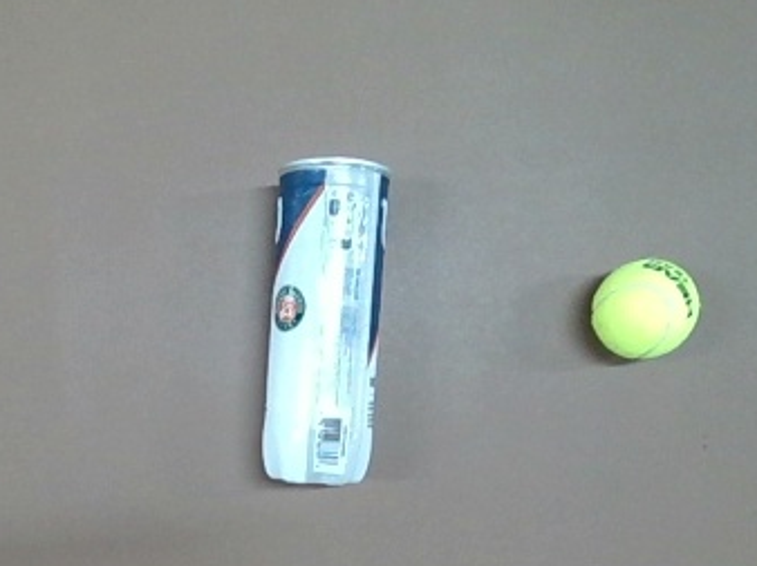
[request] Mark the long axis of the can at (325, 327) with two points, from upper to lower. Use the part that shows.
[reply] (332, 157) and (318, 484)
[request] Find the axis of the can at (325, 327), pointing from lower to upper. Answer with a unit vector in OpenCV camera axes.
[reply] x=0.03, y=-0.99, z=0.11
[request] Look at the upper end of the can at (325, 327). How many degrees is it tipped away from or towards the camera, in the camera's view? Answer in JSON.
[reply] {"direction": "away", "degrees": 4}
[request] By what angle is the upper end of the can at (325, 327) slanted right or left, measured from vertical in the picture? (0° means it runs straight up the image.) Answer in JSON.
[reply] {"direction": "right", "degrees": 2}
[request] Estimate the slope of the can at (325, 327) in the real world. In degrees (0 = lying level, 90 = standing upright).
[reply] 1°.
